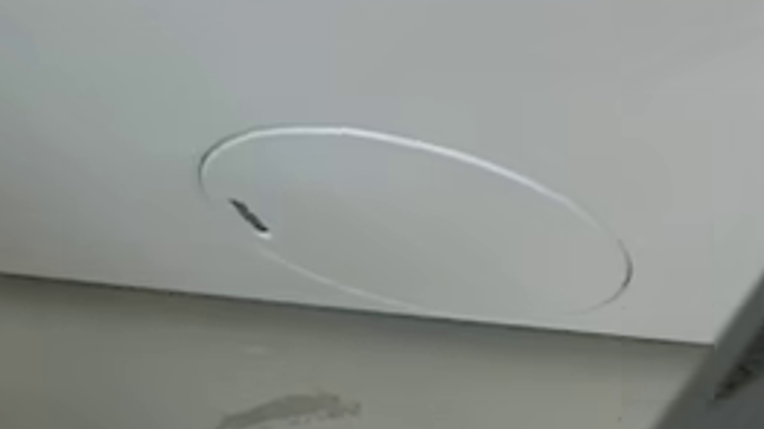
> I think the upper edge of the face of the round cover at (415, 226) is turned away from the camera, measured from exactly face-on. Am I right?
No
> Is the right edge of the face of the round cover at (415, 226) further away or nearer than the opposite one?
Nearer
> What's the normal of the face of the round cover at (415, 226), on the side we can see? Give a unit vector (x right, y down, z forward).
[-0.30, 0.85, -0.43]
